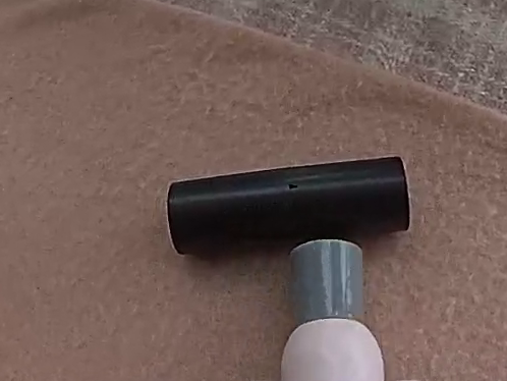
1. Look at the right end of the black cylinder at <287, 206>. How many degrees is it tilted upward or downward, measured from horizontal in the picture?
upward by 6°
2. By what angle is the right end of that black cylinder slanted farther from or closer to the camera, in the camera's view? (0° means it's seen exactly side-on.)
closer to the camera by 3°
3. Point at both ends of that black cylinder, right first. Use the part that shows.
<408, 195> and <167, 218>
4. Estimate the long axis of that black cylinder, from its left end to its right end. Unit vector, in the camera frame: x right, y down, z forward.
[0.99, -0.10, -0.11]
